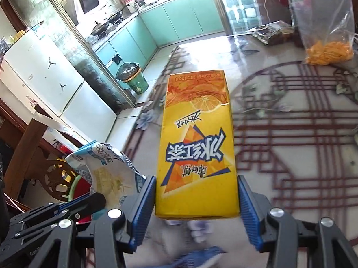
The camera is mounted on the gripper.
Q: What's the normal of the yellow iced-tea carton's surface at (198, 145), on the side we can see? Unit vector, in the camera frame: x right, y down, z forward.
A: (-0.24, -0.50, -0.83)
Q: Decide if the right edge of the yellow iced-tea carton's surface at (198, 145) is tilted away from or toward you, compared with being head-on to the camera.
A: toward me
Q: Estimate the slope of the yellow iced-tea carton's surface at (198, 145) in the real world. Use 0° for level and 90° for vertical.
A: 13 deg
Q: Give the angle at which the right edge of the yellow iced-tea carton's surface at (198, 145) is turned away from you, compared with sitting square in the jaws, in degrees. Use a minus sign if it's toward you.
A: -9
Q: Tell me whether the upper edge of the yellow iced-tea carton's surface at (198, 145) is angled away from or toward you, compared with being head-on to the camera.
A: away from me
